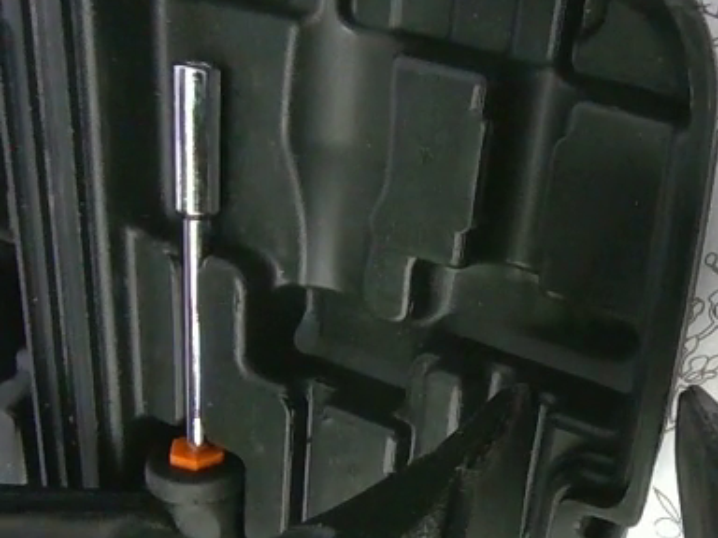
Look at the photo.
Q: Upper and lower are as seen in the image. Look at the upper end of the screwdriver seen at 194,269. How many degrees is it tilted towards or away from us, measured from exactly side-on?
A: Towards by 18 deg
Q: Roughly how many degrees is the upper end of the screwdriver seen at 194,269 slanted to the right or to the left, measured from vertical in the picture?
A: Right by 1 deg
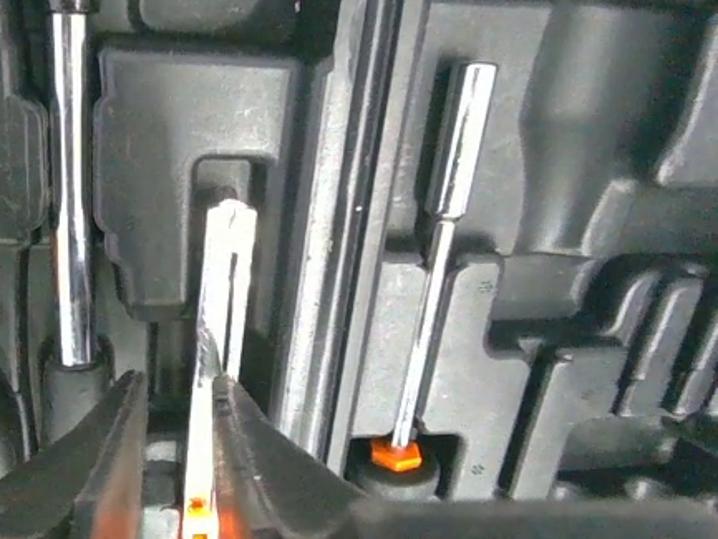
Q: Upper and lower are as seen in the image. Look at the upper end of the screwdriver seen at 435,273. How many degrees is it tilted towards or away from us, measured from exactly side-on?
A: Towards by 20 deg
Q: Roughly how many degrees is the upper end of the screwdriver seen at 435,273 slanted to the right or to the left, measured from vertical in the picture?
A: Right by 11 deg
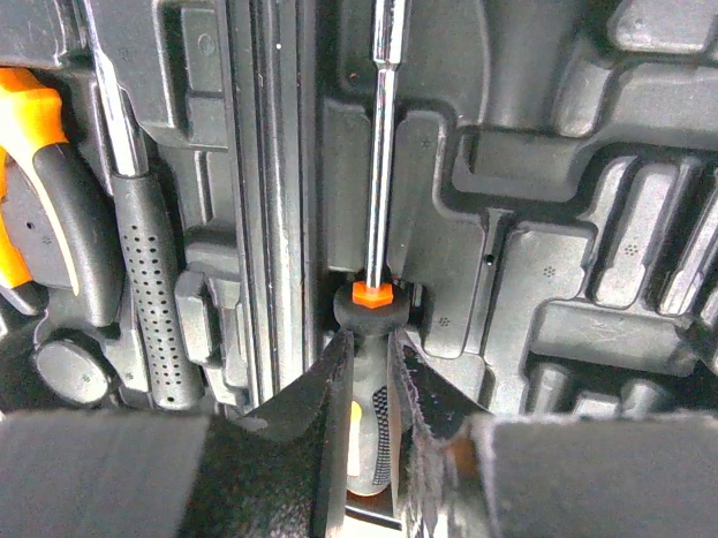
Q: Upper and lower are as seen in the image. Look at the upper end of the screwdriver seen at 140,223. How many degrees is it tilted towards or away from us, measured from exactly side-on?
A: Towards by 26 deg
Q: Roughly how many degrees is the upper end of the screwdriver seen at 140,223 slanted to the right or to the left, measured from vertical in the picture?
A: Left by 12 deg
